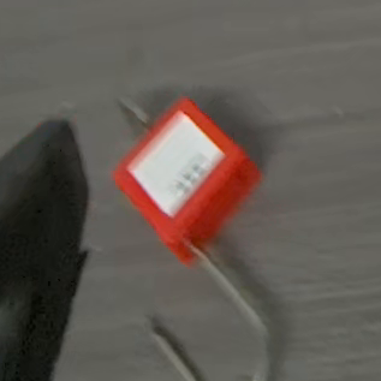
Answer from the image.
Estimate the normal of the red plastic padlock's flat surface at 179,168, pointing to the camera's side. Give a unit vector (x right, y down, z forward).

x=-0.45, y=-0.43, z=-0.78

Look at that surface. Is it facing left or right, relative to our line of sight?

left

